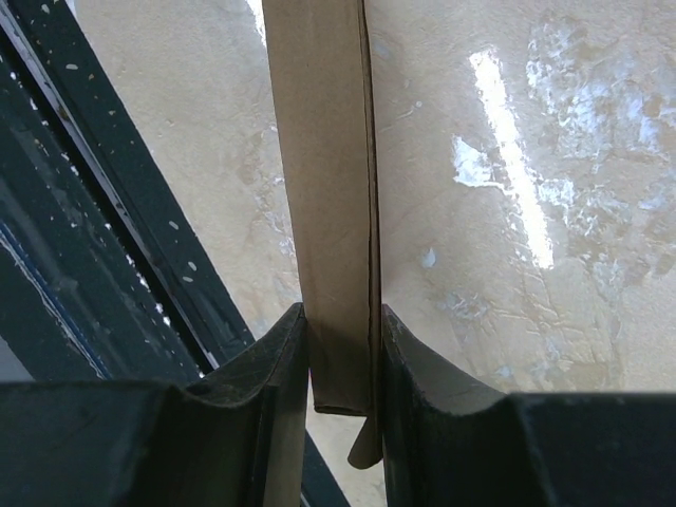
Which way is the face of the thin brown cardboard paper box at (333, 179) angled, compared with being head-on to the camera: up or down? down
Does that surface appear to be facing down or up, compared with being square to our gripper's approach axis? up
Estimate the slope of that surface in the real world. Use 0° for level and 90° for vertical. 3 deg
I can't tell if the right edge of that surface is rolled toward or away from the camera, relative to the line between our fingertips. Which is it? toward
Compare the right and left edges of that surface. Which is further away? left
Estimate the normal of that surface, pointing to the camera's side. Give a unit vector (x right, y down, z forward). [-0.18, 0.31, -0.93]
